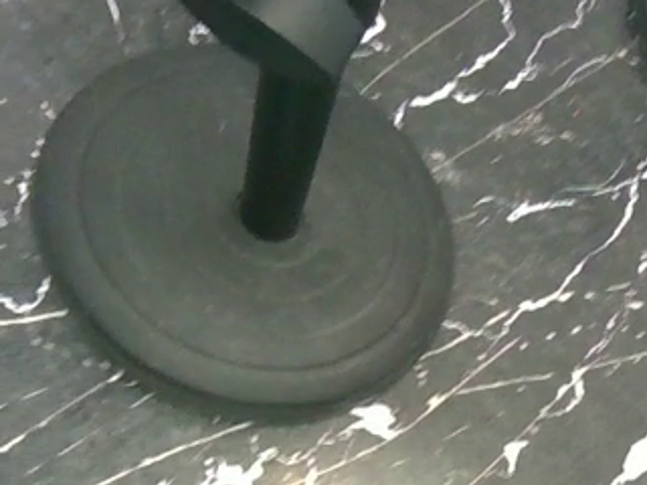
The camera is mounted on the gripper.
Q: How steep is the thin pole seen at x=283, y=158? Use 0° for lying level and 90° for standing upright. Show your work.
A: Ends: lower x=263, y=239; upper x=303, y=73
Axis, upper to lower (right, down, forward): [-0.17, 0.40, 0.90]
Up: [0.09, -0.39, -0.91]
Result: 85°
